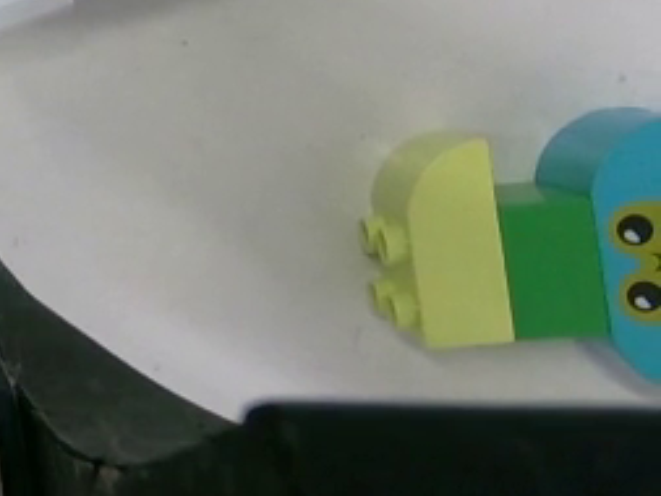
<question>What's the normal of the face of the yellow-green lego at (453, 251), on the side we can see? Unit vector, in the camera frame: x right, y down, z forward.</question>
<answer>[0.19, 0.16, -0.97]</answer>
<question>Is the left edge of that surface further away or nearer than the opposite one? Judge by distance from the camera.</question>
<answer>nearer</answer>
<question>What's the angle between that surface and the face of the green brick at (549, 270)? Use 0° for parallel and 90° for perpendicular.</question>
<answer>1°</answer>
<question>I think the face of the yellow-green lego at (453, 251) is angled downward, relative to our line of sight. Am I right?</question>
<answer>yes</answer>
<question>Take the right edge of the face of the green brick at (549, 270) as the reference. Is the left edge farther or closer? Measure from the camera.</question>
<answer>closer</answer>
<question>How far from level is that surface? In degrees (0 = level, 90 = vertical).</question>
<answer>2°</answer>
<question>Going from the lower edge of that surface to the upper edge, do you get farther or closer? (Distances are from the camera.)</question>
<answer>closer</answer>
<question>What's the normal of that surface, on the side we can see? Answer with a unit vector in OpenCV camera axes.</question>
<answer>[0.18, 0.17, -0.97]</answer>
